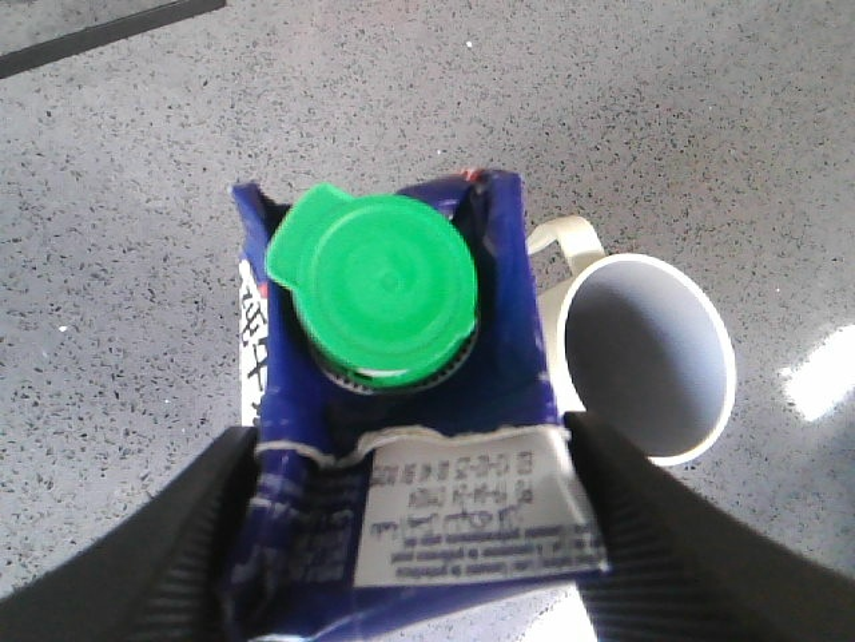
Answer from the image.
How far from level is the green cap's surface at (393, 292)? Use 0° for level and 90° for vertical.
14°.
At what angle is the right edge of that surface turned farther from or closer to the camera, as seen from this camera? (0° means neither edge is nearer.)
2° farther from the camera.
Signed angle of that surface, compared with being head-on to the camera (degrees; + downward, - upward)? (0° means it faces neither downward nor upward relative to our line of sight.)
-7
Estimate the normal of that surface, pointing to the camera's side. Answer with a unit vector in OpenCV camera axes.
x=0.08, y=-0.09, z=-0.99
